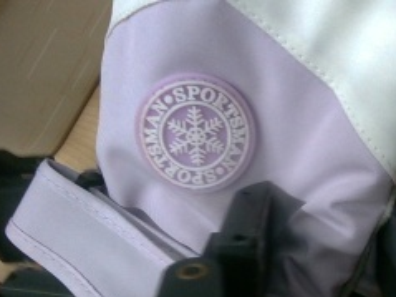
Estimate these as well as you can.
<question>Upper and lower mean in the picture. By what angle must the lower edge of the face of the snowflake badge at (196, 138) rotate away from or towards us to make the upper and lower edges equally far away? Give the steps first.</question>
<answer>Normal (right, down, forward): (-0.35, 0.11, -0.93)
Result: Turn it 5° towards us.</answer>
